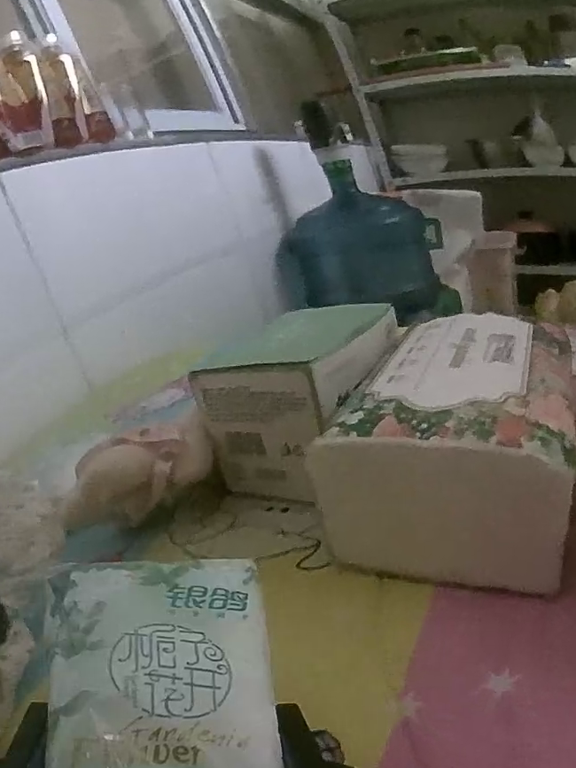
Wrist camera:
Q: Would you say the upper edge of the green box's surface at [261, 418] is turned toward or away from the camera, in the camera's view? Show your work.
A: Normal (right, down, forward): x=-0.49, y=0.36, z=-0.79
Result: toward the camera
